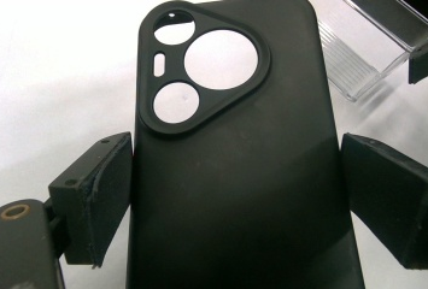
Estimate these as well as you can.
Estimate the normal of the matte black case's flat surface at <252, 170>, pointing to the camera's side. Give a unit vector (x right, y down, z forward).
(-0.03, -0.25, -0.97)
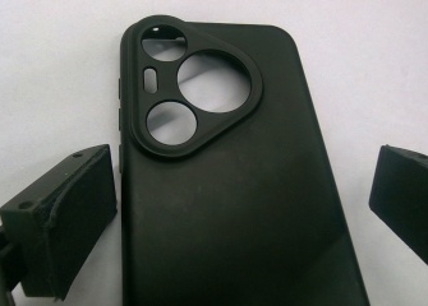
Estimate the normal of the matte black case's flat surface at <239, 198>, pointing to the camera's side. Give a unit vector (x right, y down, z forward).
(0.14, -0.34, -0.93)
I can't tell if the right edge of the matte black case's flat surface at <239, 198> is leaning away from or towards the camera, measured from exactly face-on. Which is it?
away
